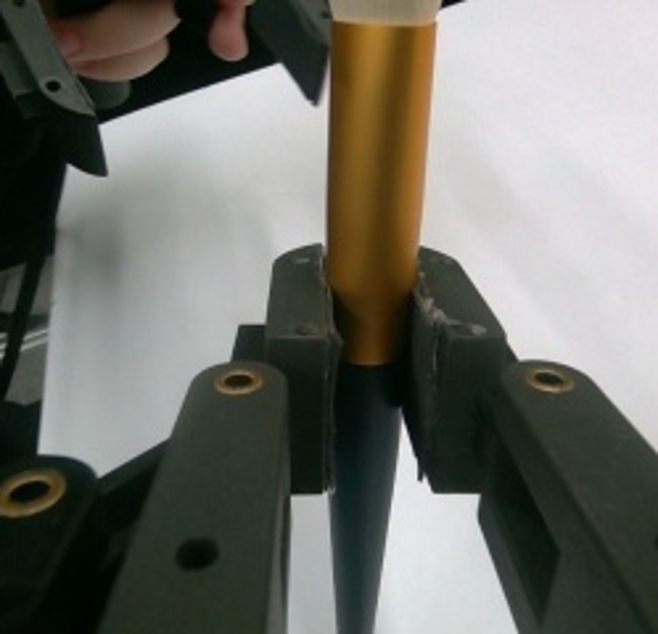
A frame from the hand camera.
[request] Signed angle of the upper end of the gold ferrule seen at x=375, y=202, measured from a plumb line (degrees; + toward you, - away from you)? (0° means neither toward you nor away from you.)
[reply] -23
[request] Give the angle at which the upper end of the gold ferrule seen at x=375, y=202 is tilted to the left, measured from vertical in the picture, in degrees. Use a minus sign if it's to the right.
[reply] -2
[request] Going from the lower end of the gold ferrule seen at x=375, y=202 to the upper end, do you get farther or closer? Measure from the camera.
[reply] Closer.
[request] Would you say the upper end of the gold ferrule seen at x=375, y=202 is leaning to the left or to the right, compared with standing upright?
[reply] To the right.
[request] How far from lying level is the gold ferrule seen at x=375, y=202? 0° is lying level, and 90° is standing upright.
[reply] 64°.
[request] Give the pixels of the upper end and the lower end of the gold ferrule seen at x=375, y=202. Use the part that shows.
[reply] x=380, y=22 and x=371, y=363
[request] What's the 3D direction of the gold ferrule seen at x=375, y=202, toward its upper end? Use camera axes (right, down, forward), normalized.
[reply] x=-0.01, y=-0.91, z=-0.42
